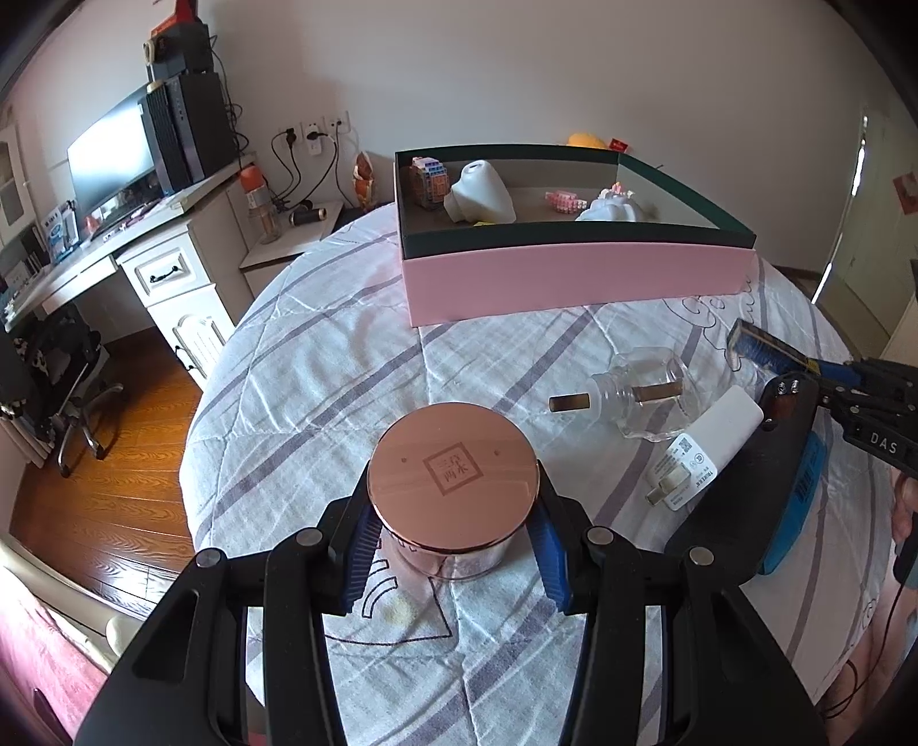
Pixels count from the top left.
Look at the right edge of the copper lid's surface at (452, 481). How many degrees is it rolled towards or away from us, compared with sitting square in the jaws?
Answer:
3 deg towards.
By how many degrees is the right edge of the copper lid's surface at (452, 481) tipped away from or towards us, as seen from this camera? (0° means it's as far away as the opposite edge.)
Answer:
2 deg towards.
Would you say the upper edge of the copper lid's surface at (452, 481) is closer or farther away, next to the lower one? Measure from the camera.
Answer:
Farther away.
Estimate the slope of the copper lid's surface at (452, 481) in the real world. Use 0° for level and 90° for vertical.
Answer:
2 deg.
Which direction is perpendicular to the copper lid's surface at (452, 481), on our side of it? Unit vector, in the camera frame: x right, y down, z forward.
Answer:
(-0.02, -0.65, -0.76)
